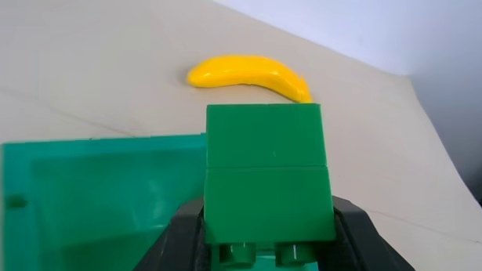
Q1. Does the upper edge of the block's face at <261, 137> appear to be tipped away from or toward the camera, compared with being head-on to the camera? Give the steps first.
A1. Normal (right, down, forward): (0.00, -0.48, -0.88)
Result: Away

